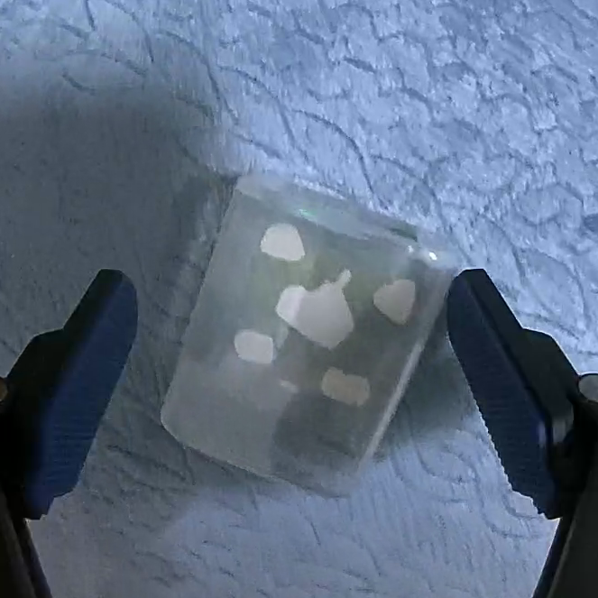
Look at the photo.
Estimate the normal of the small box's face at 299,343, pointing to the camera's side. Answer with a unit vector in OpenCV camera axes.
(-0.18, 0.28, -0.94)
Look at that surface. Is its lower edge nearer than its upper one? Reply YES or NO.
NO
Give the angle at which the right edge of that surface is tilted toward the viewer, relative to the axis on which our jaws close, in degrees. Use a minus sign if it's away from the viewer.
12
